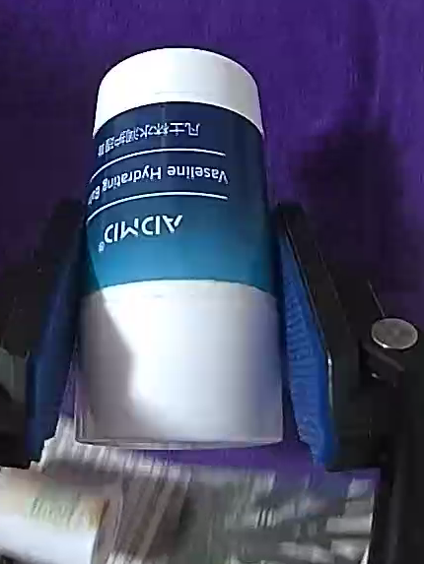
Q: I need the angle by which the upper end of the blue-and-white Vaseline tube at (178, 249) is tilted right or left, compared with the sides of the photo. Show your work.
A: Ends: upper (179, 48); lower (177, 448)
Result: 0 deg
